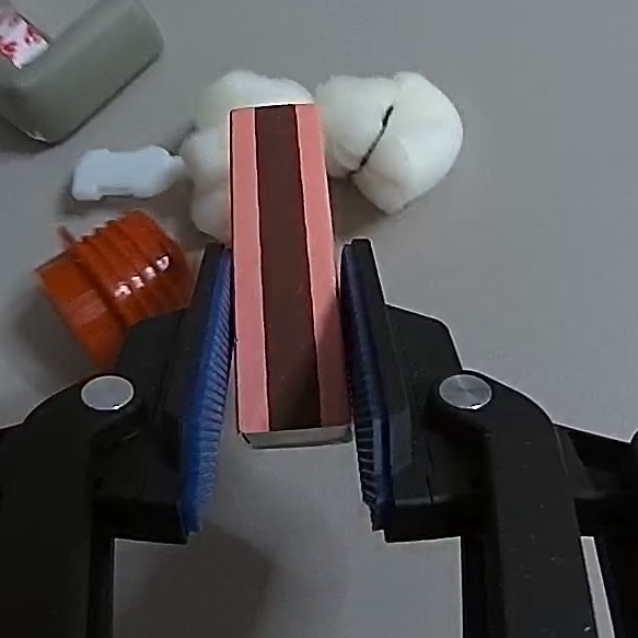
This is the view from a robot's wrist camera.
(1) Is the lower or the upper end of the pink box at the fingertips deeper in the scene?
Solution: the upper end
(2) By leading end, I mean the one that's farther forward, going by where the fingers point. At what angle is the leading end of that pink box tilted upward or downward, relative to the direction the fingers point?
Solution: upward by 35°
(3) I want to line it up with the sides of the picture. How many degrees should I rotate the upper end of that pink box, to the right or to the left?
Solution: turn it to the right by 6°
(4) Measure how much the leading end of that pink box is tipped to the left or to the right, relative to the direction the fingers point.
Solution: to the left by 6°
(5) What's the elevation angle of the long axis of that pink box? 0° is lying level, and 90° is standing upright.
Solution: 2°
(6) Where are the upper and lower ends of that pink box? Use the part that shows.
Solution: (268,104) and (302,446)
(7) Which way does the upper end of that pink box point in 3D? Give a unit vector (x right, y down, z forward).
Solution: [-0.11, -0.93, 0.36]
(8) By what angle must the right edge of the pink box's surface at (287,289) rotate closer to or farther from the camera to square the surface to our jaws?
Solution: turn it farther from the camera by 3°
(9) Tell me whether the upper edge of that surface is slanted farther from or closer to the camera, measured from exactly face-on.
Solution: farther from the camera
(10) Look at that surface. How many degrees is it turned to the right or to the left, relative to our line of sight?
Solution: to the left by 3°
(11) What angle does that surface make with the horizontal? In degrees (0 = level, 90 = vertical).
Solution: 12°
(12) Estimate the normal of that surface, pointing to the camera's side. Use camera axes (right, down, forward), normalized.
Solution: [-0.02, -0.36, -0.93]
